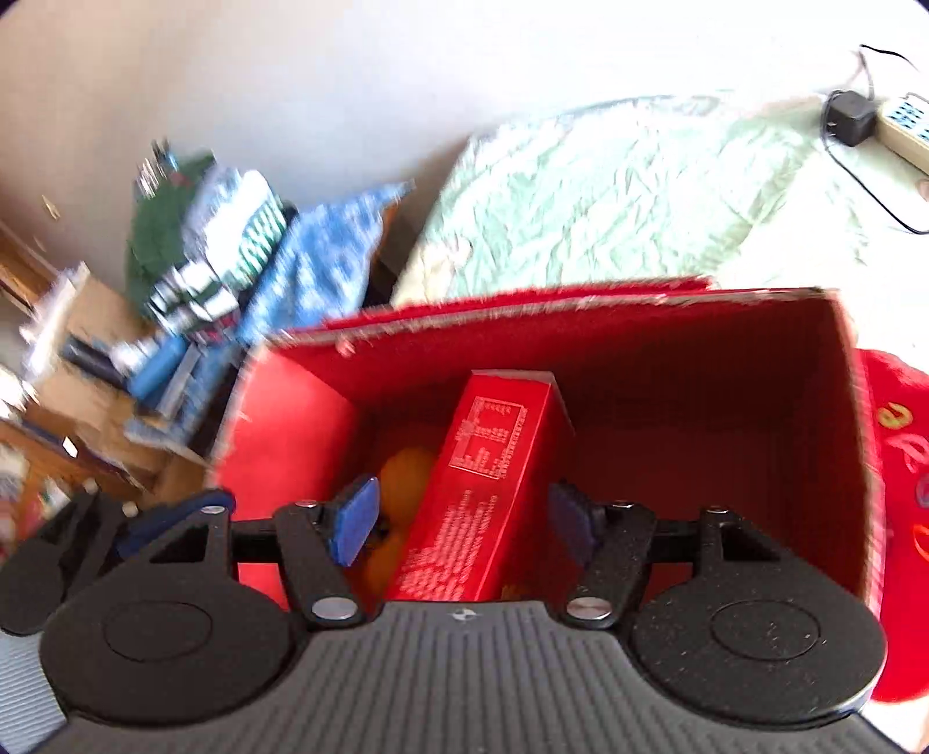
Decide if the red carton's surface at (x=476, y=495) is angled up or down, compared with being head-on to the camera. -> Up.
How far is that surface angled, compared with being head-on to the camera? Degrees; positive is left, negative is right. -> 21
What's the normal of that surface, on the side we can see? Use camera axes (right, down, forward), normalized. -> x=-0.37, y=-0.48, z=-0.79
